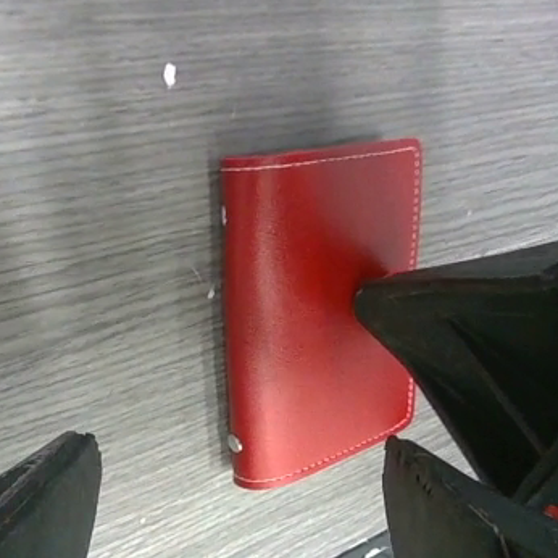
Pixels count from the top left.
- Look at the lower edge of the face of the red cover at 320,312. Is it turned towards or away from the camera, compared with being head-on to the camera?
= away
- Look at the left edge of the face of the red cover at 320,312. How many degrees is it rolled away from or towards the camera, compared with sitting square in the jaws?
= towards by 30 degrees
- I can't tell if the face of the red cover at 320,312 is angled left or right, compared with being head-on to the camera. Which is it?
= right
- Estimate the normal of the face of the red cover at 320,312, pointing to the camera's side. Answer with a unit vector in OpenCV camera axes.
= [0.54, 0.21, -0.82]
